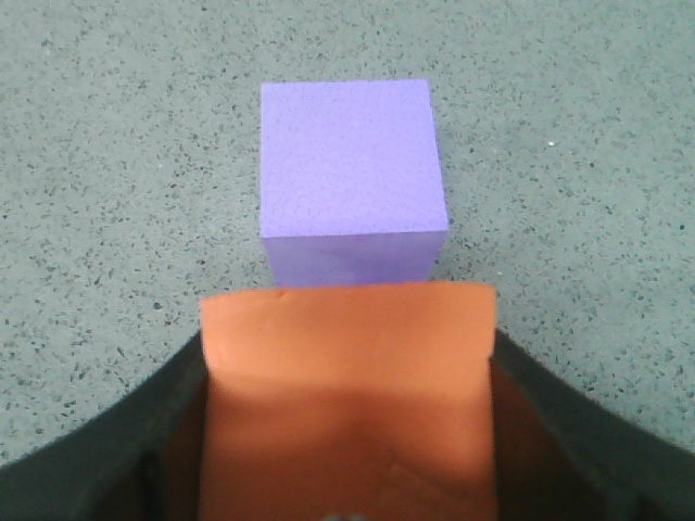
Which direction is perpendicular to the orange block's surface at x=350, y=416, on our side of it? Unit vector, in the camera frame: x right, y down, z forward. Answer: (0.07, -0.11, -0.99)
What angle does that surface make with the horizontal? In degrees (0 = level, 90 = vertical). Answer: 16°.
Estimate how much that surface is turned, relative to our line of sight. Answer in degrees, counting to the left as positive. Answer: -5
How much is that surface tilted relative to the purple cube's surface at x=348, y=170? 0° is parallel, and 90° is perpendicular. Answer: 16°.
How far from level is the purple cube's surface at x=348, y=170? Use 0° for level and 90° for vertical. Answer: 1°.
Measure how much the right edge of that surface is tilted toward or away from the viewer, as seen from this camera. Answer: 0°.
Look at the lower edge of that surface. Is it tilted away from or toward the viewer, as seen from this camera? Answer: Toward.
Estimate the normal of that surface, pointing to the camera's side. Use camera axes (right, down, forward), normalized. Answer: (0.00, -0.36, -0.93)
